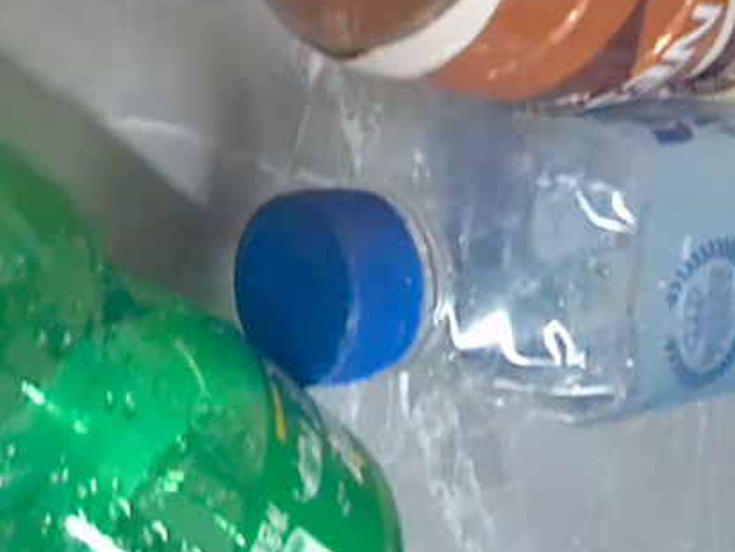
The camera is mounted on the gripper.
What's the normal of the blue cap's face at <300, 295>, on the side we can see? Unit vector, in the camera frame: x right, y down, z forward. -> x=-0.65, y=0.04, z=-0.76
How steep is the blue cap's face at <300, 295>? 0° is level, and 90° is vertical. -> 85°
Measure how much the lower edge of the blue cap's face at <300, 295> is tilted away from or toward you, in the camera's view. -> 4° away
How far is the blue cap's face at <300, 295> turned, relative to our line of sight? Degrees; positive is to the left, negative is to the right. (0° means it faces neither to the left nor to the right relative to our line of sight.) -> 43
